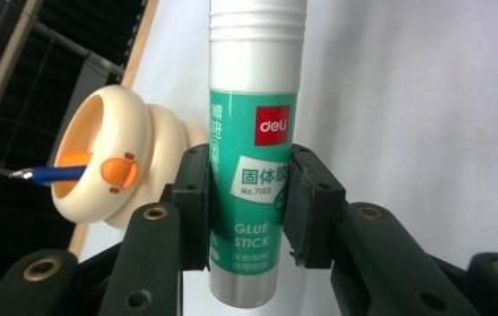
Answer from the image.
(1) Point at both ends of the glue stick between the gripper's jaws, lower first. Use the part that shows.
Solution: 240,307 and 259,0
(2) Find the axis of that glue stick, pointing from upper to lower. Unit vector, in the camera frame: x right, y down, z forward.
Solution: x=-0.06, y=0.96, z=0.27
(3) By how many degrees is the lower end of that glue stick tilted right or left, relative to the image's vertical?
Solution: 3 degrees left
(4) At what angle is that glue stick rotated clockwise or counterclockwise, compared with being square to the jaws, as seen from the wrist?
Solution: 2 degrees clockwise
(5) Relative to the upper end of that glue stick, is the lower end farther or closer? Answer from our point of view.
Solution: farther
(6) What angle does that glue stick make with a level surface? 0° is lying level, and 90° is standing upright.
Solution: 27 degrees
